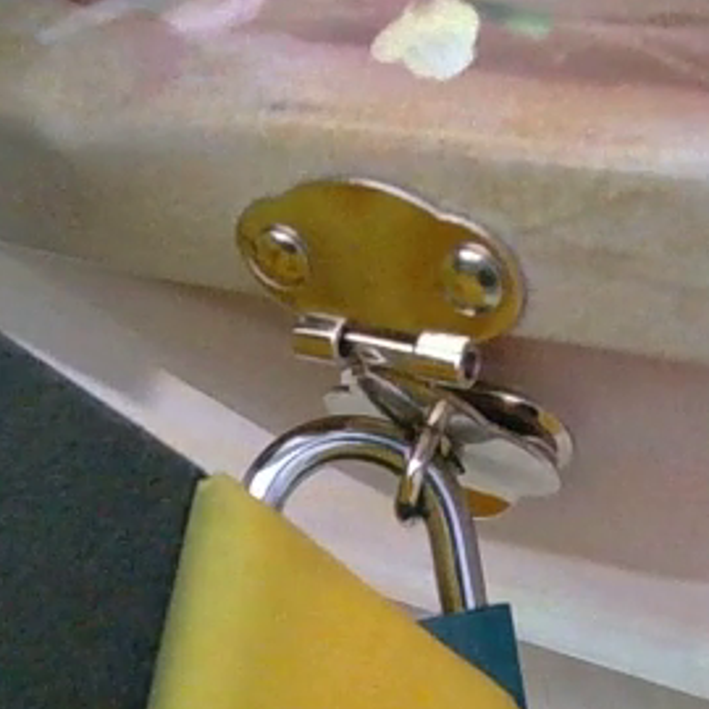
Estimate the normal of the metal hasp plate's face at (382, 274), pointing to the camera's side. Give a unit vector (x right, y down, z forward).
(-0.45, 0.68, -0.58)

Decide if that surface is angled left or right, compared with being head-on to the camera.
Left.

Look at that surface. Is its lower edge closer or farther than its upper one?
Farther.

